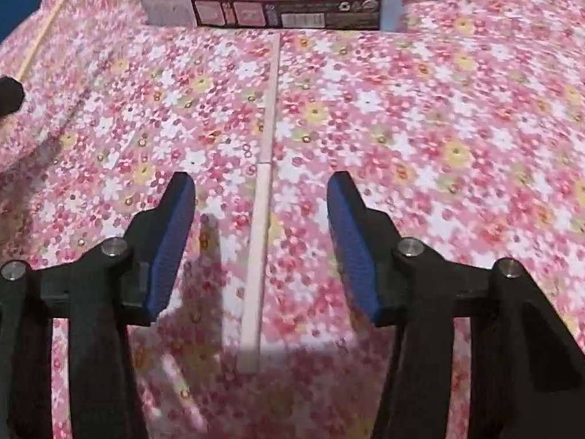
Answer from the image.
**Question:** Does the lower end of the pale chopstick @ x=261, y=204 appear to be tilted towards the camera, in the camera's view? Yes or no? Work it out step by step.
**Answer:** Ends: lower x=245, y=373; upper x=276, y=33
Axis, upper to lower (right, down, forward): [-0.04, 0.95, -0.31]
Result: yes

